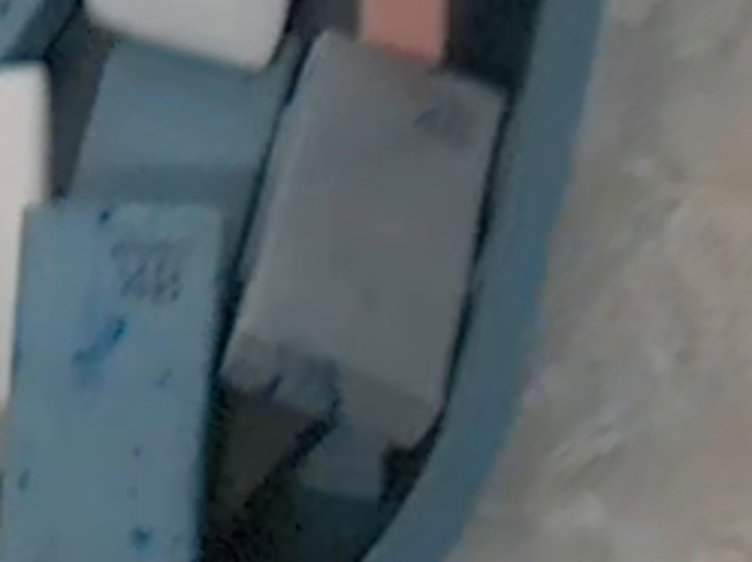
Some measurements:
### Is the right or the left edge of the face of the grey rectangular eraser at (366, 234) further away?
Right

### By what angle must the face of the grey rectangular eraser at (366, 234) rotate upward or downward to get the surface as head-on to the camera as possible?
Turn it 41 degrees down

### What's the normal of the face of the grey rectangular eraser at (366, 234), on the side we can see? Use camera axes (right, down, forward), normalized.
x=0.27, y=-0.61, z=-0.74

